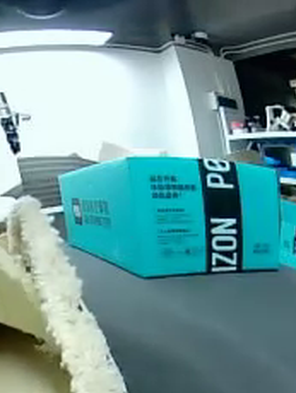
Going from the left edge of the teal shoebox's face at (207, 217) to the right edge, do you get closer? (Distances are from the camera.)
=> nope
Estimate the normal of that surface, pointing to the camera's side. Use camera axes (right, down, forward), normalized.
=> (0.44, 0.00, -0.90)
